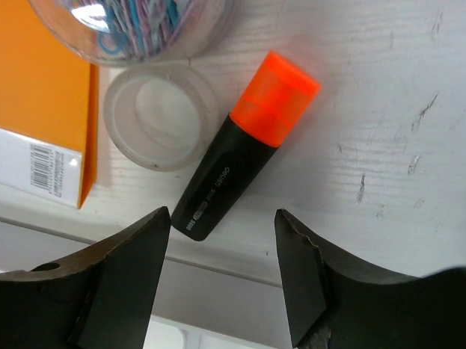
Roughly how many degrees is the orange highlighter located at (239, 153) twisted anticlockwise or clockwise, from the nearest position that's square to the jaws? 31° clockwise
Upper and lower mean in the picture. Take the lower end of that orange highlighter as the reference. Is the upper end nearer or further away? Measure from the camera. nearer
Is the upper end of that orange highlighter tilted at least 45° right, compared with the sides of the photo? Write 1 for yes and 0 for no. 0
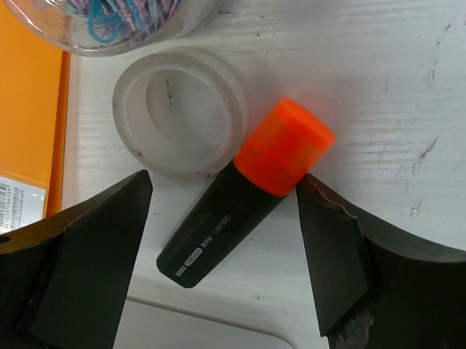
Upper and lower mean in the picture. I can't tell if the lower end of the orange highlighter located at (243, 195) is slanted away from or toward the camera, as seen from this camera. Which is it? away
